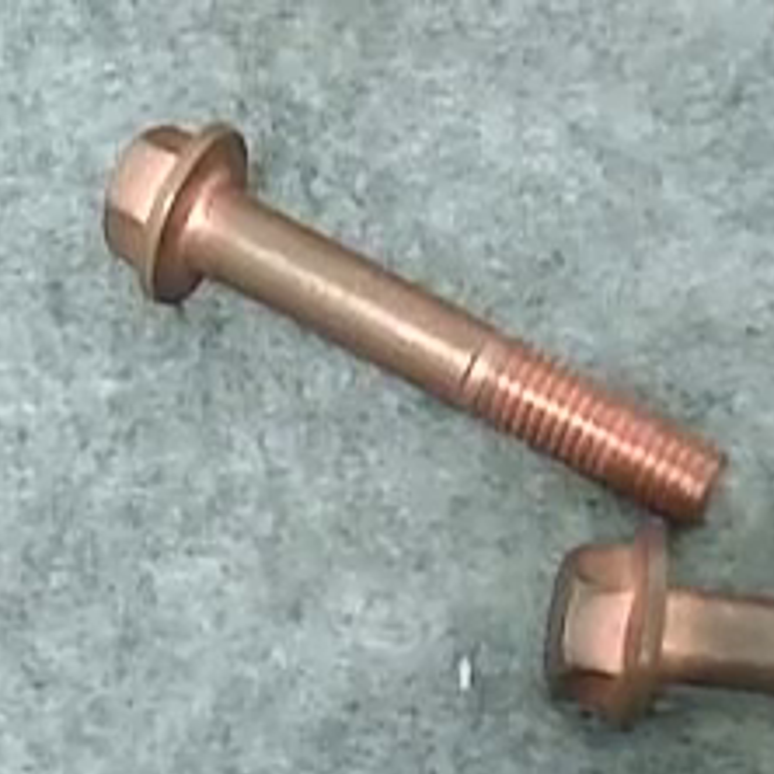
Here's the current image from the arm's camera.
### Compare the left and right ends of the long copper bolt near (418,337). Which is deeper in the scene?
Left

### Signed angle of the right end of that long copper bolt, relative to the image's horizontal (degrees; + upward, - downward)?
-29

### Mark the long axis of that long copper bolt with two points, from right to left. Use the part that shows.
(708,497) and (115,169)

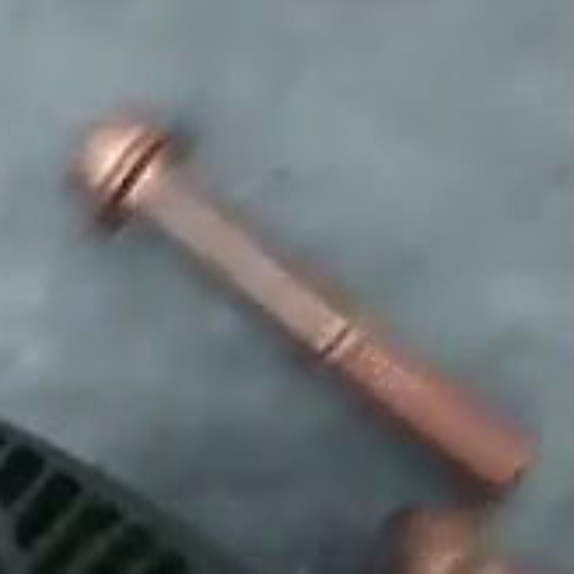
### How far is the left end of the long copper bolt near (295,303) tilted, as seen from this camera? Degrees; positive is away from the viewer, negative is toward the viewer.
6

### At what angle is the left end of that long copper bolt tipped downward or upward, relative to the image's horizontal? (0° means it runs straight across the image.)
37 degrees up

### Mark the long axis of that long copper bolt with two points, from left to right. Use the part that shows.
(84,141) and (521,476)

